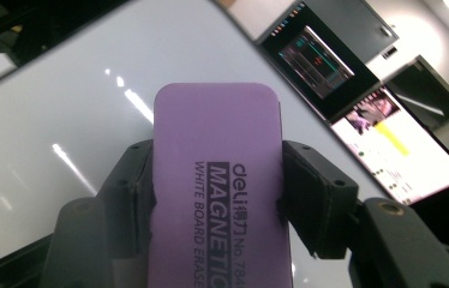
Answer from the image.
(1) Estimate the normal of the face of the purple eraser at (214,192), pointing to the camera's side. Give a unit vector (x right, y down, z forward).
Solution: x=0.12, y=-0.10, z=-0.99
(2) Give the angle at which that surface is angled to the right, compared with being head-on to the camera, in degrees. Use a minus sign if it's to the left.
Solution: 5
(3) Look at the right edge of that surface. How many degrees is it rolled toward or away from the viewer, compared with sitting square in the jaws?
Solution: 0°
